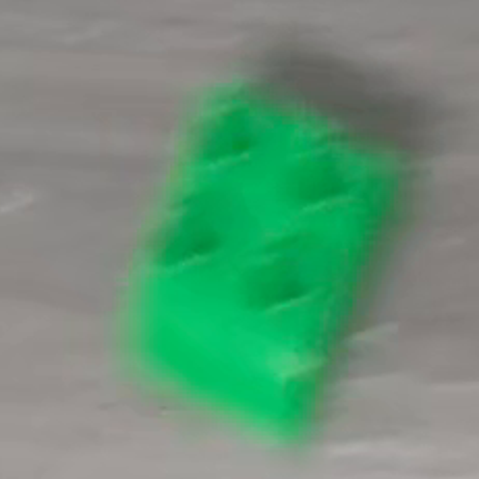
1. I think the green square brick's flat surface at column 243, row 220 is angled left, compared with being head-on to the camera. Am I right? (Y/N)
Y
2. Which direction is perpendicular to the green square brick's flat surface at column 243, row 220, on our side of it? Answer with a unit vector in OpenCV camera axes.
[-0.37, -0.16, -0.92]
